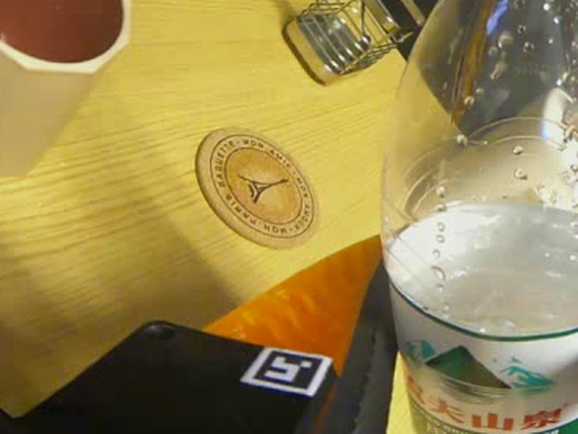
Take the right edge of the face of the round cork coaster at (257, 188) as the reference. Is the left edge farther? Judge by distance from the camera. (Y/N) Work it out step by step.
Normal (right, down, forward): x=0.56, y=-0.46, z=-0.69
Result: N
